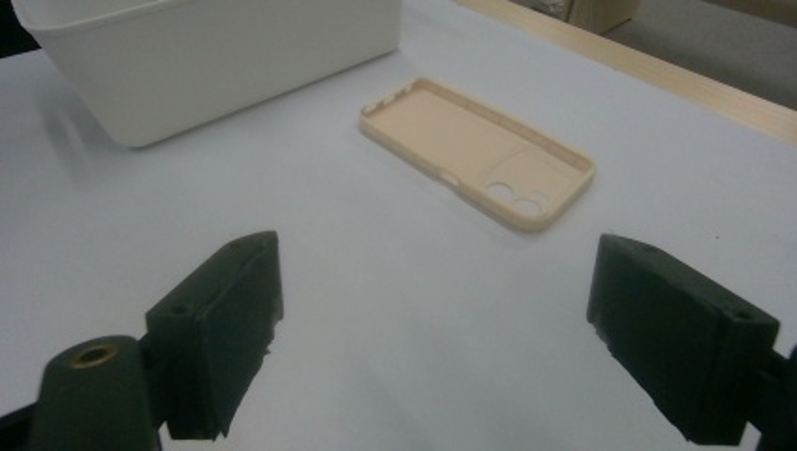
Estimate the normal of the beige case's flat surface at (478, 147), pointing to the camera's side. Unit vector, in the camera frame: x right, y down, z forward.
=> (-0.02, -0.64, -0.77)
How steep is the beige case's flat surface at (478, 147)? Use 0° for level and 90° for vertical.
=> 1 degree
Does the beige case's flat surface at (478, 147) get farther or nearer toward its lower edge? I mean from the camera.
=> Nearer
